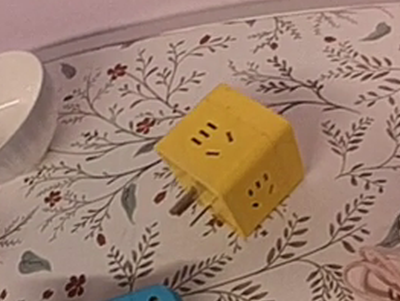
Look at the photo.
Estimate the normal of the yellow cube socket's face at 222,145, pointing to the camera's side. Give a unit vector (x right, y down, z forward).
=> x=-0.32, y=-0.55, z=-0.77
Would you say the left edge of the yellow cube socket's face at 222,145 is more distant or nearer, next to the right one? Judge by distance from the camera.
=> more distant
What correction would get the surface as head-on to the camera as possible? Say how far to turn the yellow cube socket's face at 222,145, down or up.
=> turn it 35 degrees down
